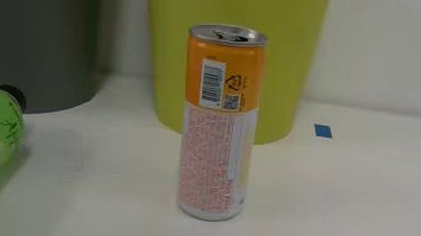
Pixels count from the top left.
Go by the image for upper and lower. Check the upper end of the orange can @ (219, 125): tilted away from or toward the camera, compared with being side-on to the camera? Toward
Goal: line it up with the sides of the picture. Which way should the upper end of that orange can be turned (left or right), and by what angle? Turn it 6 degrees left
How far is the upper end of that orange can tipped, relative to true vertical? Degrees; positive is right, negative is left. 0
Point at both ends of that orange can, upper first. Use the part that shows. (230, 25) and (208, 220)
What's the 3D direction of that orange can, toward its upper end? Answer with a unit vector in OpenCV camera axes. [0.10, -0.92, -0.39]
